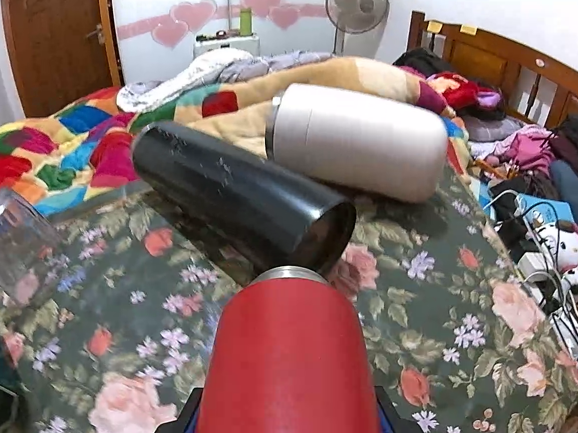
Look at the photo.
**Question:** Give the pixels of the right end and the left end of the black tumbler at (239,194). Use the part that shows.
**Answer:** (341,254) and (134,142)

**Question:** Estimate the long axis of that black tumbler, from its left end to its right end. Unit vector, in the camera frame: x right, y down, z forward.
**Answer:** x=0.74, y=0.44, z=-0.51

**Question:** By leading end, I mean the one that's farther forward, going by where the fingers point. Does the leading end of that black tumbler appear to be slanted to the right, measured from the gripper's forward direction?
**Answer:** nope

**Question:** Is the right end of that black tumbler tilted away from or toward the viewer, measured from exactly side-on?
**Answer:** toward

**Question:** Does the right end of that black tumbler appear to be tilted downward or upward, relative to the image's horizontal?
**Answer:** down

